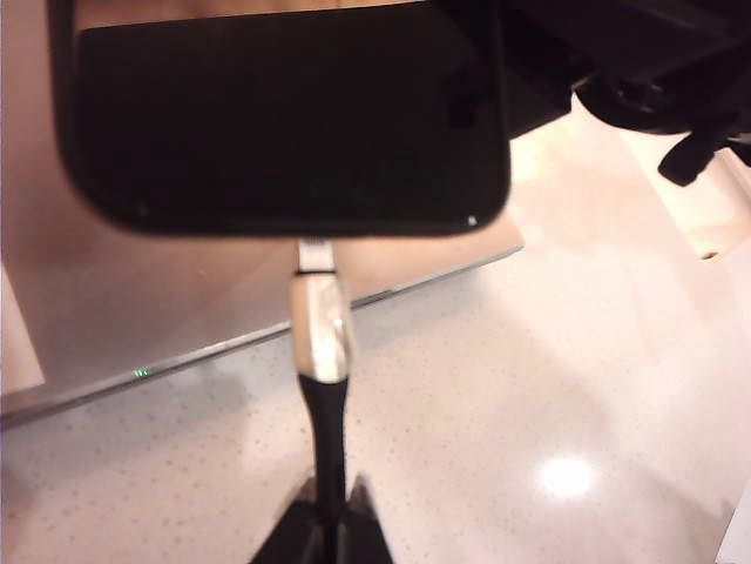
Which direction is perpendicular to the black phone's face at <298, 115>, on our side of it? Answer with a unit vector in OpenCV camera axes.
[0.46, -0.14, -0.88]
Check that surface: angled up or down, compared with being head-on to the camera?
Up
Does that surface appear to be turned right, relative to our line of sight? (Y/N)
Y
